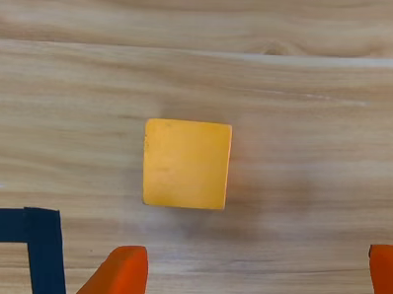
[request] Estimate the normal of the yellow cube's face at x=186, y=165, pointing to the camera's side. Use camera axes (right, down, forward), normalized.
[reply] (-0.06, 0.03, -1.00)
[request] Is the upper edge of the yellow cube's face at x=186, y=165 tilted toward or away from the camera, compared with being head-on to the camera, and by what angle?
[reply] 5 deg toward
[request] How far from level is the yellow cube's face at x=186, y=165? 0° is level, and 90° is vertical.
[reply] 0 deg
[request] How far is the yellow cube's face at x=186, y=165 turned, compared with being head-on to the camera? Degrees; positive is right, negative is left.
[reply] -5
